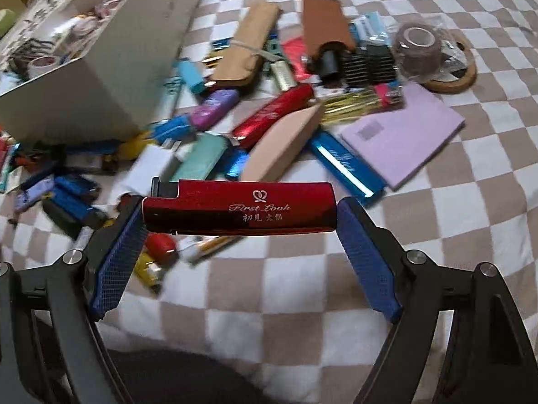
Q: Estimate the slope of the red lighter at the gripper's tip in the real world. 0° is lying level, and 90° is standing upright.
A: 19°
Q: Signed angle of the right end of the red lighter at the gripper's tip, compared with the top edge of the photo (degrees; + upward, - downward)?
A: -1
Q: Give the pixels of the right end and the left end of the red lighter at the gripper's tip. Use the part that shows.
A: [336, 208] and [140, 206]
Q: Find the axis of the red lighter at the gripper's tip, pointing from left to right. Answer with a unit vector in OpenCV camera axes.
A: [0.99, 0.00, 0.13]
